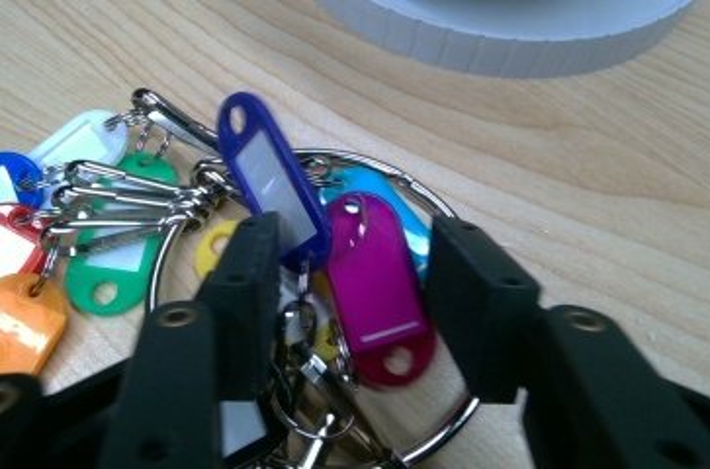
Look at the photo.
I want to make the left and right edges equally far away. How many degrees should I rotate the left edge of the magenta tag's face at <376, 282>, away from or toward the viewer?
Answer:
turn it away from the viewer by 9 degrees
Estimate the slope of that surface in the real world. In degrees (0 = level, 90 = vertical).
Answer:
6 degrees
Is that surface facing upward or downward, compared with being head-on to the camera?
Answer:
up
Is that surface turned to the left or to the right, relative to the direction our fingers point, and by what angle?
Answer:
right by 1 degree
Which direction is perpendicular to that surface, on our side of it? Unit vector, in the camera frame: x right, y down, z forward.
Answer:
[0.11, -0.33, -0.94]
